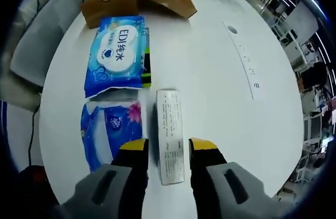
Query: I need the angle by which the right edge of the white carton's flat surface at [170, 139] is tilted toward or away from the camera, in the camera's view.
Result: away from the camera by 11°
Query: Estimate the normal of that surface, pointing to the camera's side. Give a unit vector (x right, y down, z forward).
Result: (0.17, -0.16, -0.97)
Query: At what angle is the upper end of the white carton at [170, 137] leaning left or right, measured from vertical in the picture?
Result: left by 3°
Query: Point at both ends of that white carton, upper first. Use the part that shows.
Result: [168, 89] and [173, 185]
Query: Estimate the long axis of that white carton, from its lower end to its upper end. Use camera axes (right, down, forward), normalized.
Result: (-0.05, -0.99, 0.16)
